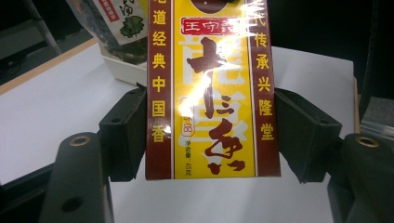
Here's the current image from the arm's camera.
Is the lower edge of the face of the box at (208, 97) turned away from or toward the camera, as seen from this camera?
toward
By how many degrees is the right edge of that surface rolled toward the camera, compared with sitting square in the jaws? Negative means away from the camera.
-3
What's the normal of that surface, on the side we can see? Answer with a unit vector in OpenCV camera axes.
(0.05, -0.17, -0.98)
